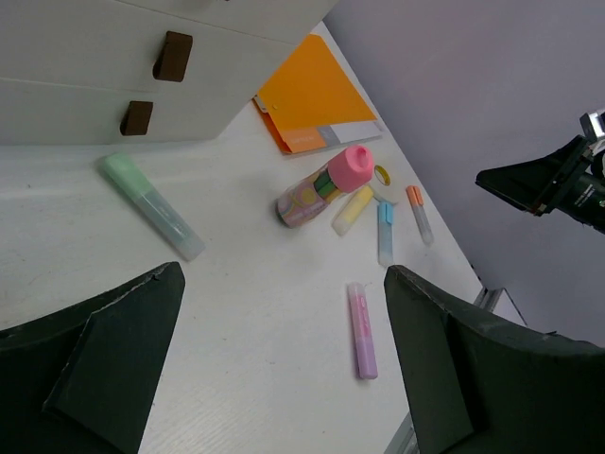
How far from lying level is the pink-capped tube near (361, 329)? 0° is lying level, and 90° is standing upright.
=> 4°.
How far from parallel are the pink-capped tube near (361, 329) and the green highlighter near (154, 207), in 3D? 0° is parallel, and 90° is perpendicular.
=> 59°.
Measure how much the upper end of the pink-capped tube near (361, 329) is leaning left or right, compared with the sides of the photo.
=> Left by 8°.
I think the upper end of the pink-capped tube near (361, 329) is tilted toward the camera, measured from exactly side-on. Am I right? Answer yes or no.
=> No.
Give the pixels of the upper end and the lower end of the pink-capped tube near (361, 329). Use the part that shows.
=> (354, 282) and (369, 379)
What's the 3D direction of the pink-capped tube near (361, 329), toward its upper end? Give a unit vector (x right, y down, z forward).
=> x=-0.06, y=-0.82, z=0.57
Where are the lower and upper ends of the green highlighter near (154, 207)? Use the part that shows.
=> (198, 254) and (107, 156)
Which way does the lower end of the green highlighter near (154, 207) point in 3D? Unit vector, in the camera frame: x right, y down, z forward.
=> x=0.61, y=0.75, z=0.25
